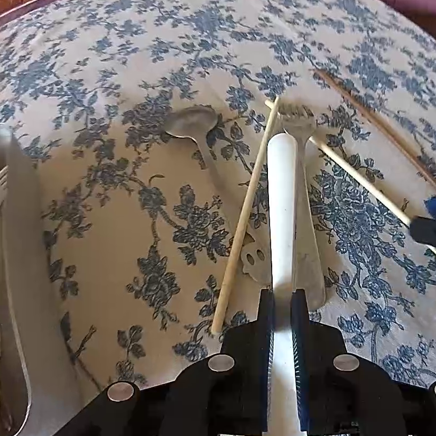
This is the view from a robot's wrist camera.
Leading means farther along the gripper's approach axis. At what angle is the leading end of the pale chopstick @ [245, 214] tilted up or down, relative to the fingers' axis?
Up by 44°
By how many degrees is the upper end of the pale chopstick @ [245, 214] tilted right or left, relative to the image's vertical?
Right by 15°
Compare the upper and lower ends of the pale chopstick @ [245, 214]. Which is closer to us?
Lower
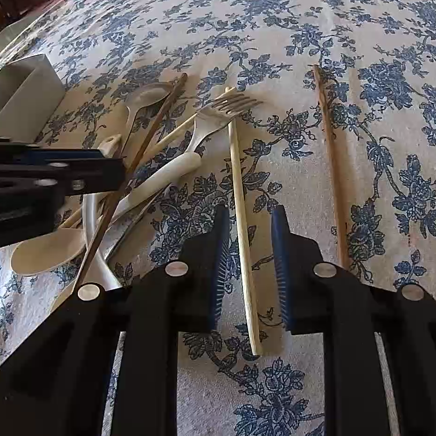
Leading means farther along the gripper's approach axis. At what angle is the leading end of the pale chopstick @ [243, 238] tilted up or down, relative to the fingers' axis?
Up by 35°
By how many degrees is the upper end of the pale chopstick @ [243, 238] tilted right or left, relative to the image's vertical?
Left by 6°
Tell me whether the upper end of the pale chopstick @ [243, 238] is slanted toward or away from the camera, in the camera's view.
Away
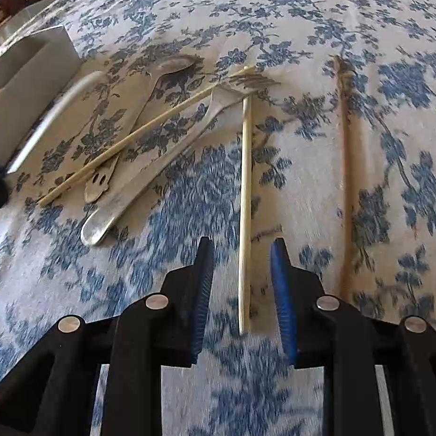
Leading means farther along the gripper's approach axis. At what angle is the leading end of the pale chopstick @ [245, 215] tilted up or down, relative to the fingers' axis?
Up by 41°
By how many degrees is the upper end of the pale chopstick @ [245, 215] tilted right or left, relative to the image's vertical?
Right by 1°
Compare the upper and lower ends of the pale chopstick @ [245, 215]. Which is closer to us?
Lower
